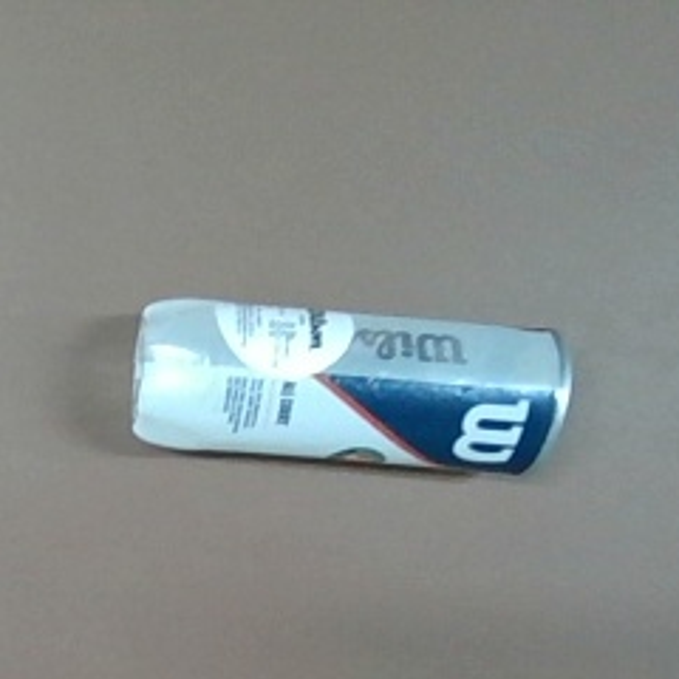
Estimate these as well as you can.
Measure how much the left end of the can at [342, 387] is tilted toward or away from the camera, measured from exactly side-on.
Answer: 14° toward
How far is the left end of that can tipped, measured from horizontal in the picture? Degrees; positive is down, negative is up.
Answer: -5
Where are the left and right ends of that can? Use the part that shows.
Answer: [134, 369] and [567, 408]
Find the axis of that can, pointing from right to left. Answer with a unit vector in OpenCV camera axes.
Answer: [-0.97, -0.12, -0.23]
